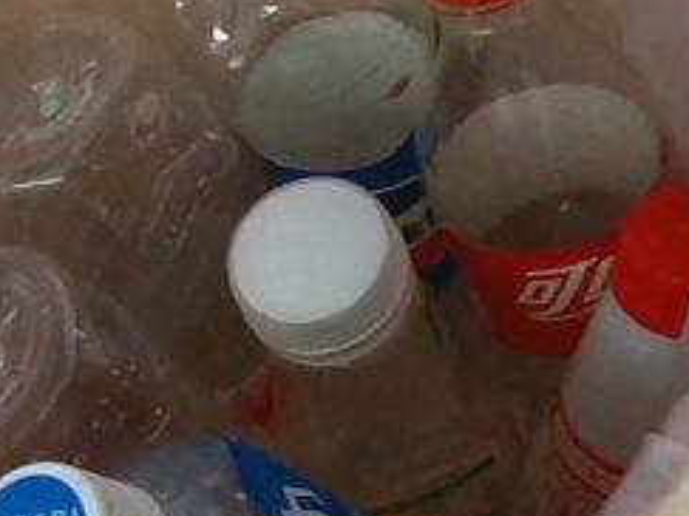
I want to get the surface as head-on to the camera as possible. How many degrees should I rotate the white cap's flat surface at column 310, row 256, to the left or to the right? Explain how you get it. Normal (right, down, forward): (-0.21, -0.46, -0.86)
Result: Turn it to the right by 16 degrees
